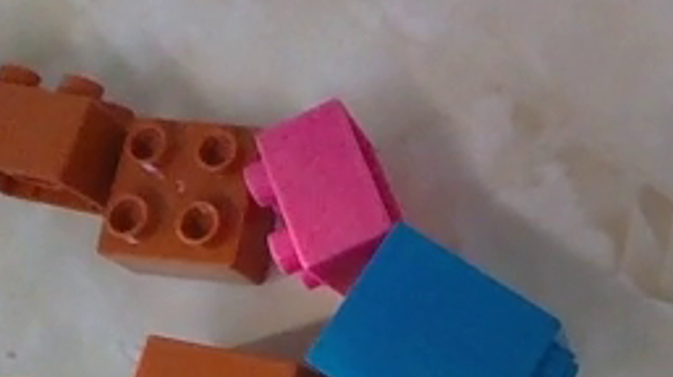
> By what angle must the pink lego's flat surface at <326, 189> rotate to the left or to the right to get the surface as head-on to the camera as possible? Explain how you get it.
Normal (right, down, forward): x=-0.24, y=-0.29, z=-0.93
Result: turn it right by 15°
